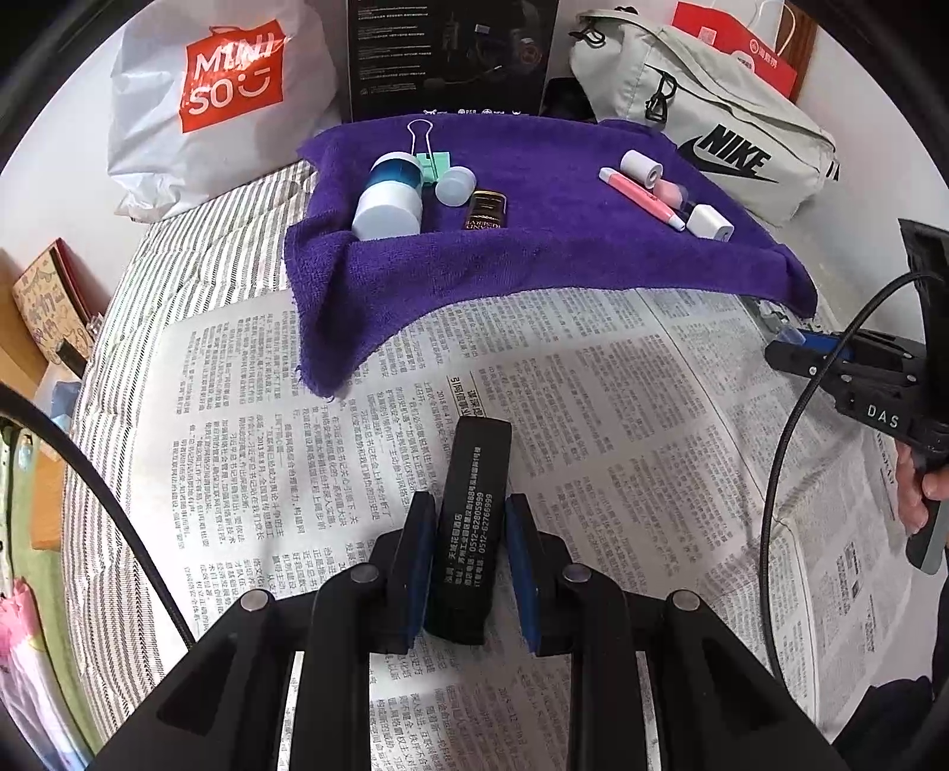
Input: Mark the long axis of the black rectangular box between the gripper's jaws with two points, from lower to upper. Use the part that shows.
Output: (454, 643) and (486, 416)
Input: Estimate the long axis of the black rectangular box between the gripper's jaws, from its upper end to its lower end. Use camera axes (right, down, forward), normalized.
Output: x=-0.13, y=0.85, z=-0.51
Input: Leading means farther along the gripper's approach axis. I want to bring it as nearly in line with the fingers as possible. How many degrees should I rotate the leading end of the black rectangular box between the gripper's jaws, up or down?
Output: turn it 48 degrees down
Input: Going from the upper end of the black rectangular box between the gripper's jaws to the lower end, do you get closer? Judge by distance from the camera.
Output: yes
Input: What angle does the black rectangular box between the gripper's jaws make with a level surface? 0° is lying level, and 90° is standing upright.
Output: 3 degrees
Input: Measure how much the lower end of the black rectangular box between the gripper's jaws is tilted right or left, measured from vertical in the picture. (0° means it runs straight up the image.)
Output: 8 degrees left
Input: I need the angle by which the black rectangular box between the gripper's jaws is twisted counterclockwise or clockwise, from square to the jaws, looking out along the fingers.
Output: 11 degrees clockwise
